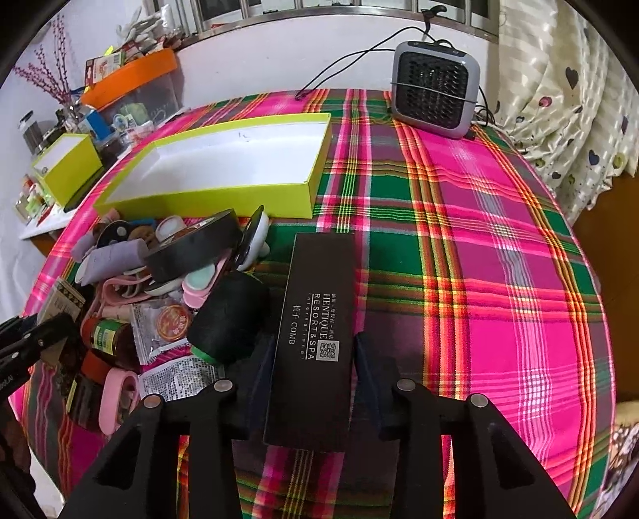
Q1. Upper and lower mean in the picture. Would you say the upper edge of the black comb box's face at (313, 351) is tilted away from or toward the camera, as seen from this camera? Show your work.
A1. Normal (right, down, forward): x=-0.05, y=-0.61, z=-0.79
Result: Away.

